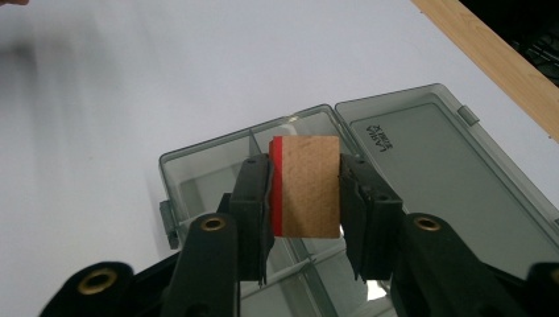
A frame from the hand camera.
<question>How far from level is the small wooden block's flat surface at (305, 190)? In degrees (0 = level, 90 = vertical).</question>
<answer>28 degrees</answer>
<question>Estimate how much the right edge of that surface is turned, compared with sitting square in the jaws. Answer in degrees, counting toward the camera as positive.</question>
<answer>-1</answer>
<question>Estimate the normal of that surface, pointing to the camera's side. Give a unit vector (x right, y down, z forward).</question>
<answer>x=0.03, y=-0.02, z=-1.00</answer>
